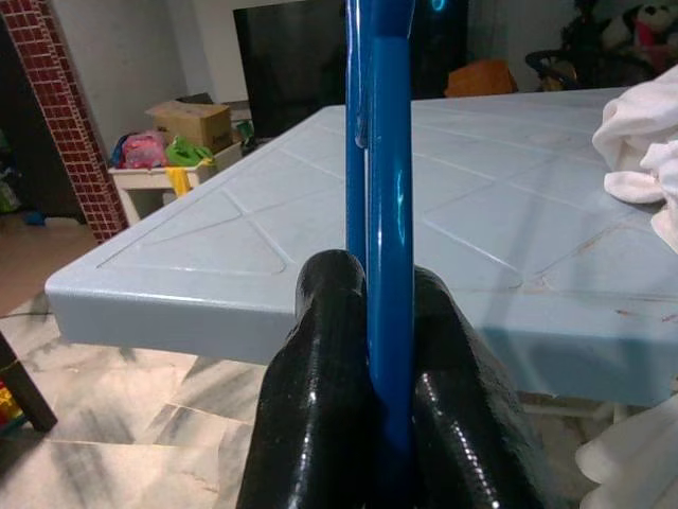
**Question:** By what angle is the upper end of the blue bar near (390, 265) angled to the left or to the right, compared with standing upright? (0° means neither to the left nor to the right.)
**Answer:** 2° right.

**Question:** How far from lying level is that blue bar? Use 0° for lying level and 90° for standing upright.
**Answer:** 52°.

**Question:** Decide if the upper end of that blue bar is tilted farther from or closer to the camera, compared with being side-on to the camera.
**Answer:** Farther.

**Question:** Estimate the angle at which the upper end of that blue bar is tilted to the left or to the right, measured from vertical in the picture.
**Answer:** 1° left.

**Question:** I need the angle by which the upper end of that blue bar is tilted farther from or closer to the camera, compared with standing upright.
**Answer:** 38° farther.

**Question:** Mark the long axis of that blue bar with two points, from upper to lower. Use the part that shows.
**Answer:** (388, 30) and (393, 507)

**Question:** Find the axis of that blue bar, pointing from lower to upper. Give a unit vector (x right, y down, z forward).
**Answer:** [0.01, -0.98, 0.18]

